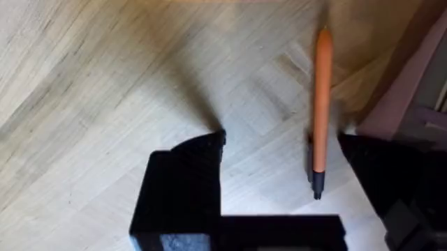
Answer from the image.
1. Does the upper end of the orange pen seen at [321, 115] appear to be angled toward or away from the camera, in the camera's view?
toward the camera
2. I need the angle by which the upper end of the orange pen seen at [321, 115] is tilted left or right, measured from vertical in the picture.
right by 3°
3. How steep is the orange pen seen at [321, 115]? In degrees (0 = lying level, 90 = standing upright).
2°
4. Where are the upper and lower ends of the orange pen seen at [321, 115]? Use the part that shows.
[325, 27] and [317, 199]
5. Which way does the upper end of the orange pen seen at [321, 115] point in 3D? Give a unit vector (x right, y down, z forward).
x=-0.14, y=-0.88, z=-0.46
